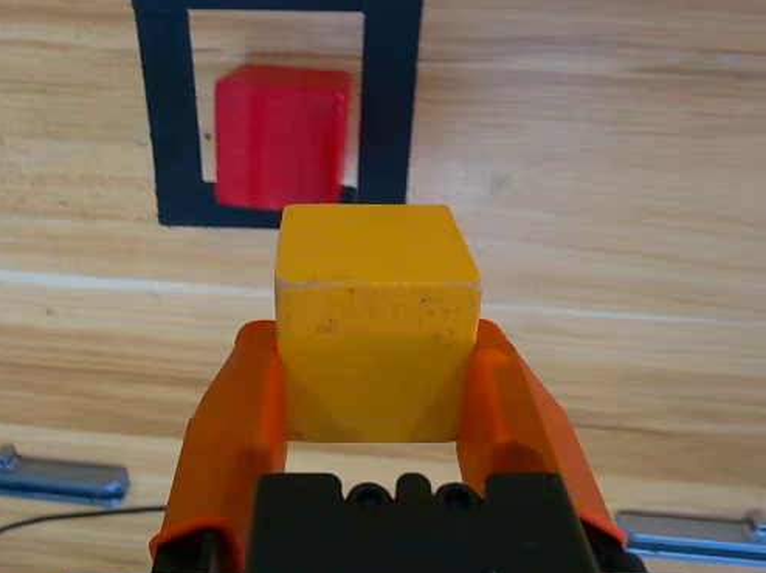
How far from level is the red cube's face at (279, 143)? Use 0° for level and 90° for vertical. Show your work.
Normal (right, down, forward): (-0.03, 0.47, -0.88)
Up: (-0.04, 0.45, -0.89)
Result: 1°
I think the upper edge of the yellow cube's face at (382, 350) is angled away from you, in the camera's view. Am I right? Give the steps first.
Normal (right, down, forward): (0.06, 0.47, -0.88)
Result: no
